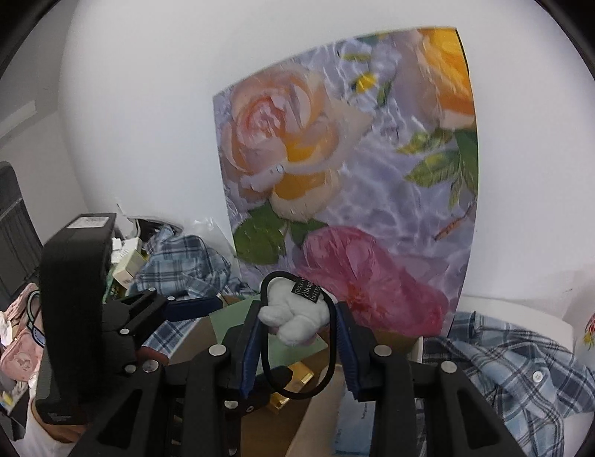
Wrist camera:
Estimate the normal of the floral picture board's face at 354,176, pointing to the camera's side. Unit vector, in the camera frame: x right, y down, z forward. x=-0.59, y=0.30, z=-0.75
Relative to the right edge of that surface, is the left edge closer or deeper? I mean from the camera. deeper
